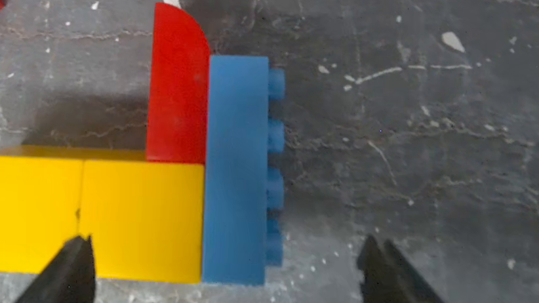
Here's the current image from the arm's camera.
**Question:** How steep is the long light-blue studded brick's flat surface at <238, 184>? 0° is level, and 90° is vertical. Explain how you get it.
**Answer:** Normal (right, down, forward): (0.00, 0.09, -1.00)
Up: (0.02, 0.11, -0.99)
Result: 2°

